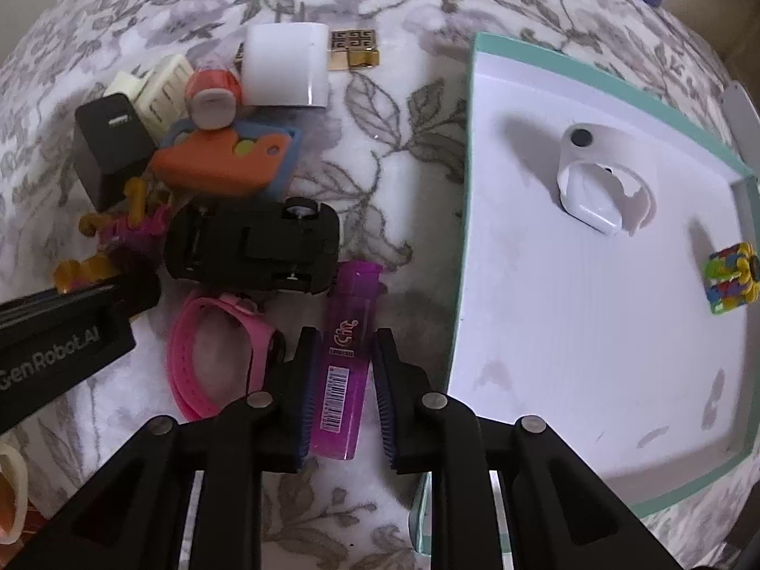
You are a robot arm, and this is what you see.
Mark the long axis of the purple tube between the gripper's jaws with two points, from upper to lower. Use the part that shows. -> (358, 260) and (330, 458)
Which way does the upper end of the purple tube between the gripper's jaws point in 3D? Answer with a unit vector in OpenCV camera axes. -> (0.11, -0.97, 0.20)
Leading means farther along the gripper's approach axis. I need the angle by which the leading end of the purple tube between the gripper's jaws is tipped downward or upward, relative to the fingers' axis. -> Up by 58°
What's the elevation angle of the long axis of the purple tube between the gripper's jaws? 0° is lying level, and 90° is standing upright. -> 3°
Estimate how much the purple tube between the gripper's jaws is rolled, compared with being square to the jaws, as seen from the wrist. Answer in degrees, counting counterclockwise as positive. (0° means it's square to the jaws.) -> -9
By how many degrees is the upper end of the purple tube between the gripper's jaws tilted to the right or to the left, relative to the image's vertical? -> Right by 8°
